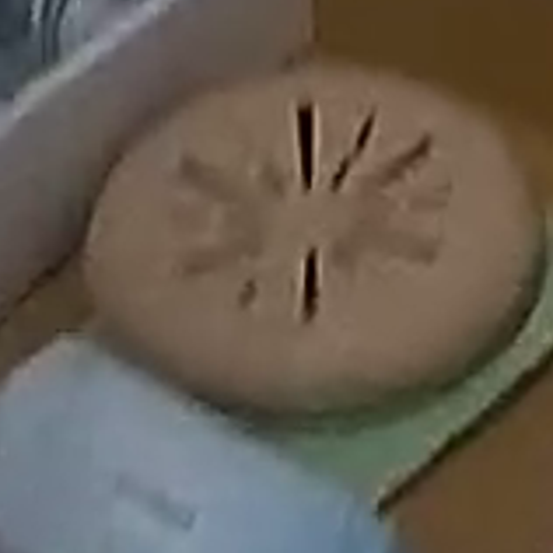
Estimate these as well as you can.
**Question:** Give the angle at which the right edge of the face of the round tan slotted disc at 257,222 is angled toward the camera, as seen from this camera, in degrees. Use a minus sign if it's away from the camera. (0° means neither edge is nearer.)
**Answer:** 8

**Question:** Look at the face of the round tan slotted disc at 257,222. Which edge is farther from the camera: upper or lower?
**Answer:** upper

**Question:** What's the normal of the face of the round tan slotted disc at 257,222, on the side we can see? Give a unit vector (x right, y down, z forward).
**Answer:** [-0.09, -0.65, -0.75]

